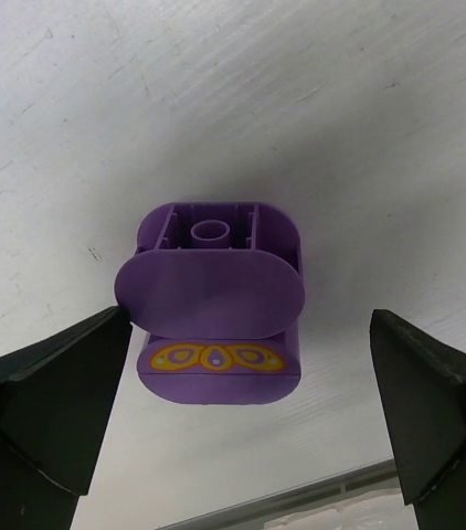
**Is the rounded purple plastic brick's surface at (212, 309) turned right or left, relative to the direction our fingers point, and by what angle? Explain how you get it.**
Normal (right, down, forward): (-0.12, 0.50, -0.86)
Fingers: (0.05, -0.77, 0.64)
Result: 3 degrees left

